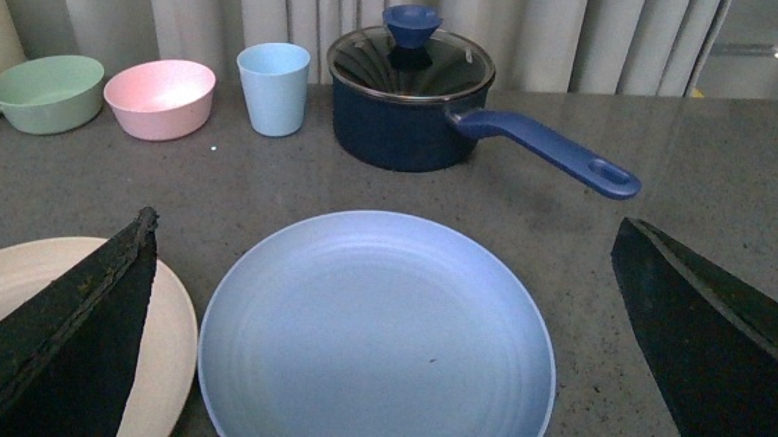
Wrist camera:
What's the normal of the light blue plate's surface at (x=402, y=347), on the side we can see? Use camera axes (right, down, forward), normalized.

(0.06, -0.75, -0.66)

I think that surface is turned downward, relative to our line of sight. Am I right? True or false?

False

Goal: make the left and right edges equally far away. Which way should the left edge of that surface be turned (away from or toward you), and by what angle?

Turn it away from me by 6 deg

